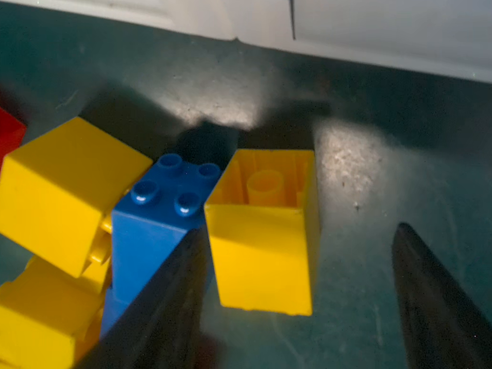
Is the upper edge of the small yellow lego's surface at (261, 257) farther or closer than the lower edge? Closer.
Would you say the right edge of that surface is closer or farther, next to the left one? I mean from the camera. Closer.
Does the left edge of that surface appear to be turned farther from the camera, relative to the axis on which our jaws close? Yes.
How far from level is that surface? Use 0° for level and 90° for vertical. 3 degrees.
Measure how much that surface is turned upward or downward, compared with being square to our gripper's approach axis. 13 degrees upward.
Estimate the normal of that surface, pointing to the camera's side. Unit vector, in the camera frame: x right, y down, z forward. x=-0.27, y=0.53, z=-0.80
